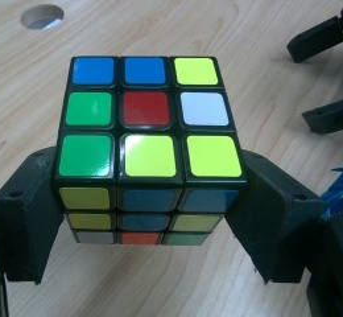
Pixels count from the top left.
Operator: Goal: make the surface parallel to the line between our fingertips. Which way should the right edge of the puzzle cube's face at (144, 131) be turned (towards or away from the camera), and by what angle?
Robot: 0 deg
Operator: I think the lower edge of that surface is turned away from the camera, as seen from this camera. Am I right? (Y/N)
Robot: N
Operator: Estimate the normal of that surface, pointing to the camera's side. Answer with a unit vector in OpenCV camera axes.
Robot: [0.16, -0.50, -0.85]
